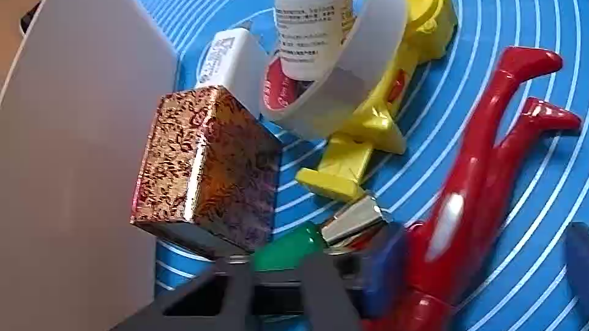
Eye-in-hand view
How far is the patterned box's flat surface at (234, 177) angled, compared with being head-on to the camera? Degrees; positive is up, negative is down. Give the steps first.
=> Normal (right, down, forward): (0.84, -0.13, -0.52)
Result: 11
